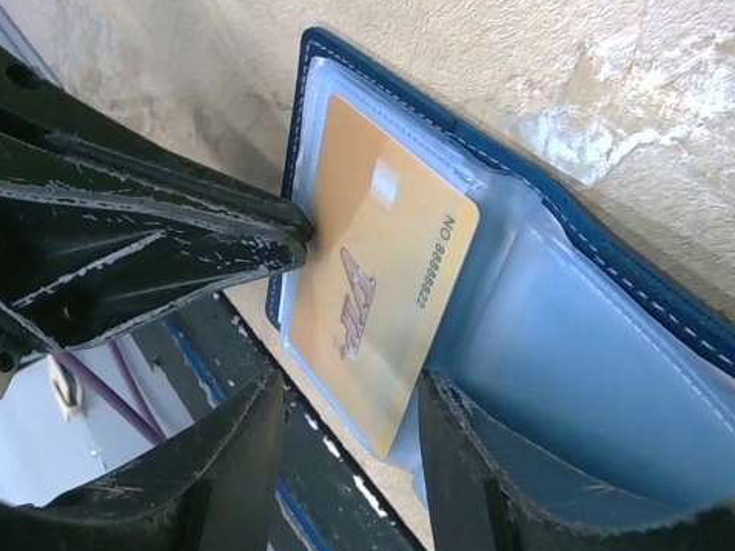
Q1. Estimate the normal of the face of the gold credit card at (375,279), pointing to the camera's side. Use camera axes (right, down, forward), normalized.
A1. [-0.80, 0.23, -0.55]

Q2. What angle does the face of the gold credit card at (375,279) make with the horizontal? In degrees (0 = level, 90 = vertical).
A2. 2°

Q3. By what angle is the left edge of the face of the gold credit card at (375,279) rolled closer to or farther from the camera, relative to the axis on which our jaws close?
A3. farther by 54°

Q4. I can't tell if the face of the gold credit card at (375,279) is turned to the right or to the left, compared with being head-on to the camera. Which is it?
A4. left

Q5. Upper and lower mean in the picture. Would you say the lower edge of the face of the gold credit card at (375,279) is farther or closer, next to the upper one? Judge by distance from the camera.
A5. farther

